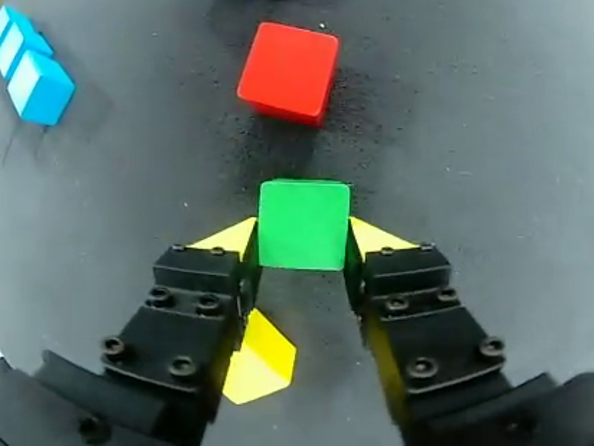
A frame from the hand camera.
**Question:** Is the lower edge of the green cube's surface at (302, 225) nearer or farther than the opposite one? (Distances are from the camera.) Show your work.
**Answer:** Normal (right, down, forward): [-0.05, 0.20, -0.98]
Result: Farther.

